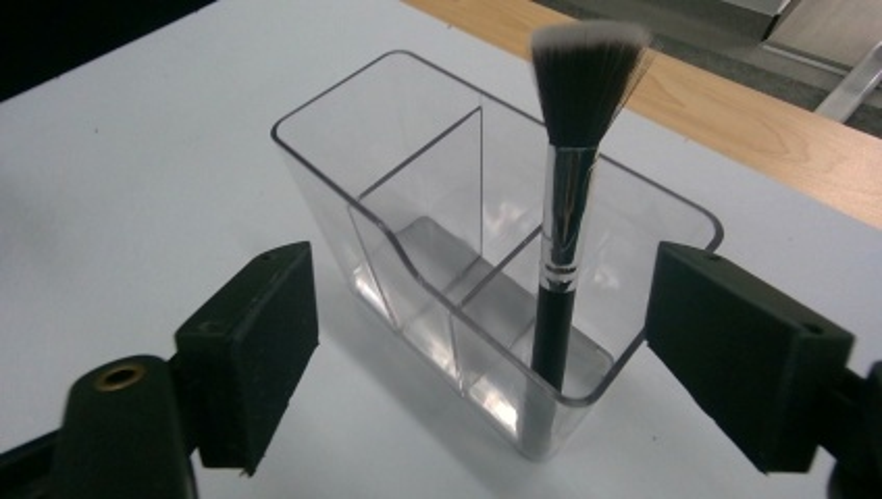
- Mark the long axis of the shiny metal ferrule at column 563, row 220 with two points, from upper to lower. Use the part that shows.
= column 569, row 147 and column 556, row 290
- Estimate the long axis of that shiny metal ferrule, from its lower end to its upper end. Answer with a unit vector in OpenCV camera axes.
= [-0.06, -0.84, -0.53]
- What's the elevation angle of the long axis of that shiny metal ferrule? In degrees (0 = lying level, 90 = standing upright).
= 66 degrees.
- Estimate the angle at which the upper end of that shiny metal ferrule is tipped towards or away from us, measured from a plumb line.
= 23 degrees away from us.
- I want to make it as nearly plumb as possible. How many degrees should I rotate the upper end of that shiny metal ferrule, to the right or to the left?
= Turn it 8 degrees to the right.
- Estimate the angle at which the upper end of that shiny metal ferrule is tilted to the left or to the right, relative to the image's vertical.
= 5 degrees to the right.
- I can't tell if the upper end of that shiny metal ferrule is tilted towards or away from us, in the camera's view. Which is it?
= Towards us.
